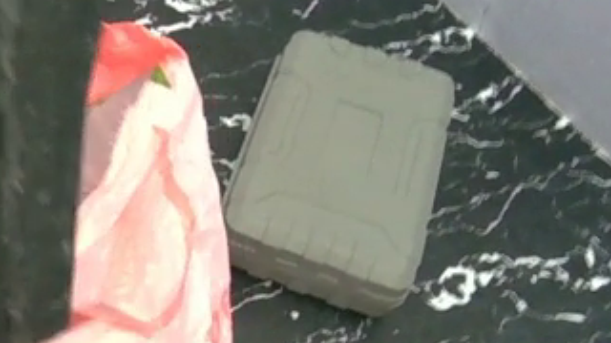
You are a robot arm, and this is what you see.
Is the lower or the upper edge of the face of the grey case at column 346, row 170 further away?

The upper edge.

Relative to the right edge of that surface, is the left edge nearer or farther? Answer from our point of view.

Nearer.

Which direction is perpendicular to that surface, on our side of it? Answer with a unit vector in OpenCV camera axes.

(0.30, -0.62, -0.73)

